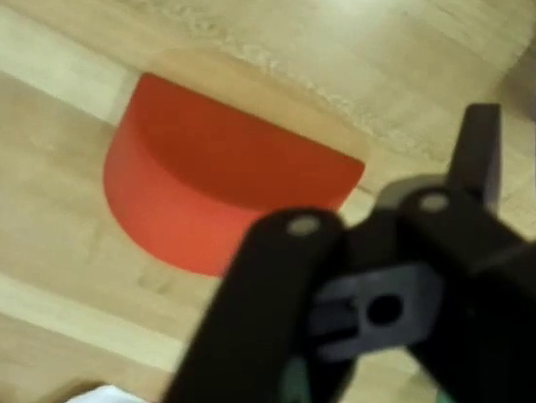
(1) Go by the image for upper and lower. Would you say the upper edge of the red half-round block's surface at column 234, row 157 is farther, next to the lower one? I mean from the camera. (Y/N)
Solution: Y
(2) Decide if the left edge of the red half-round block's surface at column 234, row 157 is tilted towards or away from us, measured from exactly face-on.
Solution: towards us
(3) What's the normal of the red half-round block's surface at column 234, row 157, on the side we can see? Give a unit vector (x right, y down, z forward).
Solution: x=0.31, y=-0.58, z=-0.75
